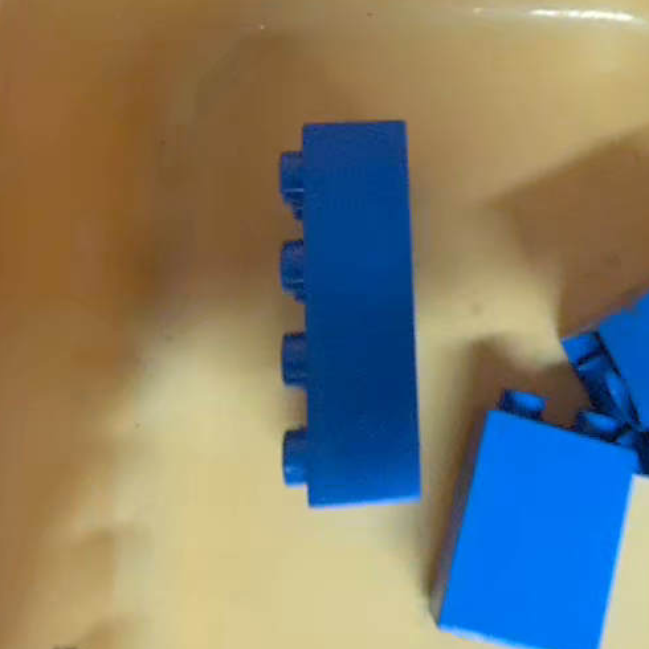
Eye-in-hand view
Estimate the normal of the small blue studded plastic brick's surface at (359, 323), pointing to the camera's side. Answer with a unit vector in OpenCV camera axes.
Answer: x=-0.09, y=-0.08, z=-0.99
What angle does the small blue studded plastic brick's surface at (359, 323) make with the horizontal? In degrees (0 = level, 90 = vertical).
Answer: 2°.
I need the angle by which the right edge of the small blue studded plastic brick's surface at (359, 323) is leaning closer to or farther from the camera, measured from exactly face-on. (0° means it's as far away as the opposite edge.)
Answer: Closer by 3°.
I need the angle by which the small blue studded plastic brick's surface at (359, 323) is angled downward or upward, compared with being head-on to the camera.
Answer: Up by 4°.
